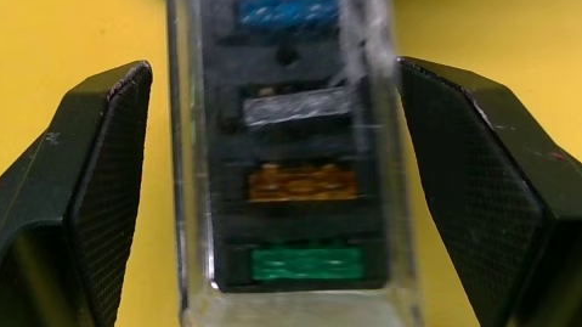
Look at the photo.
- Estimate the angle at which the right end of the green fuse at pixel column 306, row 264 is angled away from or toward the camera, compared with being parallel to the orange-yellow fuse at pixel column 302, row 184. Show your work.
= Ends: right column 362, row 263; left column 252, row 264
Axis, left to right (right, down, forward): [1.00, -0.04, 0.03]
Other ends: right column 356, row 182; left column 249, row 186
Other axis, left to right: [1.00, -0.05, 0.00]
Result: 2 deg away from the camera
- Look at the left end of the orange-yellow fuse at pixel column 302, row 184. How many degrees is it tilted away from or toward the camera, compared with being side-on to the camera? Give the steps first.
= Ends: left column 249, row 186; right column 356, row 182
Axis, right to left (right, down, forward): [-1.00, 0.05, 0.00]
Result: 1 deg toward the camera
